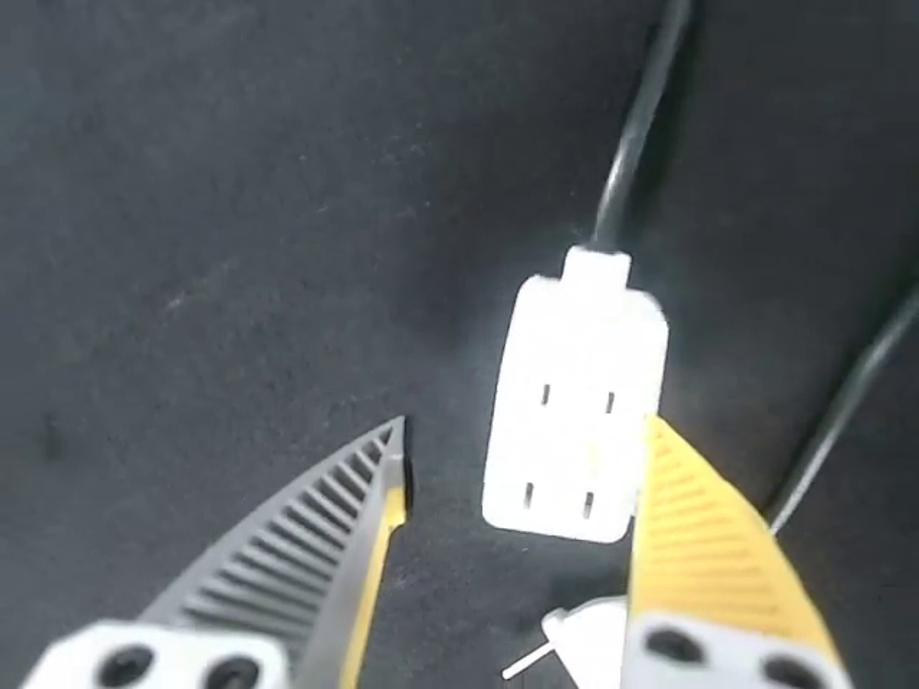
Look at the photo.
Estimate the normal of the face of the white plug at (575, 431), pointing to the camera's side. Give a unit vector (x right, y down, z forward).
[0.04, 0.11, -0.99]
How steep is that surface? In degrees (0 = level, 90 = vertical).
14 degrees
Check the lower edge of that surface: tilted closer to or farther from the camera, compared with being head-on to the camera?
farther
